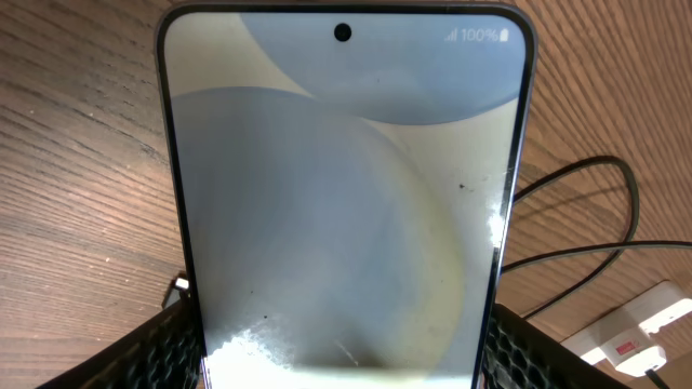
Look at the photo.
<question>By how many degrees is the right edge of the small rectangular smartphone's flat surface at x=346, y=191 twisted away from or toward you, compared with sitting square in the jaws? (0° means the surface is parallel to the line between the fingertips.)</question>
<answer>1 degree toward me</answer>
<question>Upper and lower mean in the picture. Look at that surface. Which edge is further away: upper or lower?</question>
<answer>The lower edge</answer>
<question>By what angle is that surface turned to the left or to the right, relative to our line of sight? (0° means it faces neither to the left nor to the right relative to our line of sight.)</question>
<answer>1 degree to the left</answer>
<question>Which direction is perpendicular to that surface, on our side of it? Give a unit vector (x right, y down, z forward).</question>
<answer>x=-0.02, y=0.32, z=-0.95</answer>
